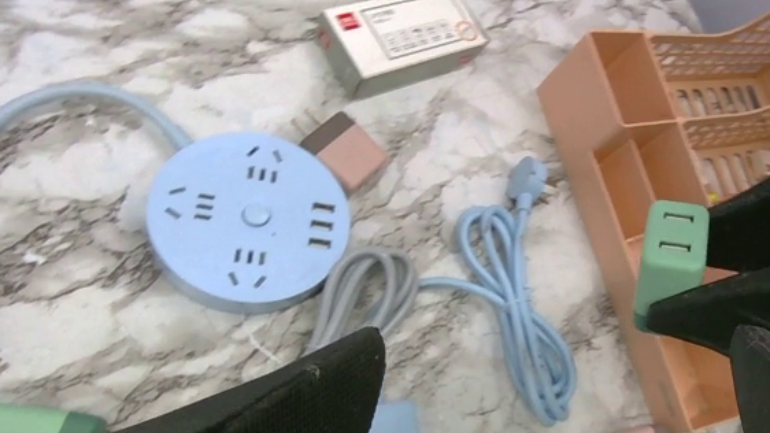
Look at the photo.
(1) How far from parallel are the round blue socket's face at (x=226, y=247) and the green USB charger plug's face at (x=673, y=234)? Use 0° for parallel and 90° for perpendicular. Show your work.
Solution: Normal (right, down, forward): [0.26, -0.34, -0.91]
Other normal: [-0.22, -0.73, -0.65]
Result: 39°
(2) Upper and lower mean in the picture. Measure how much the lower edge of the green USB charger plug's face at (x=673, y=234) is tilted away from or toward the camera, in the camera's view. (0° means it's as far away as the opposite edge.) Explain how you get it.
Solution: Normal (right, down, forward): [-0.22, -0.73, -0.65]
Result: 46° toward the camera
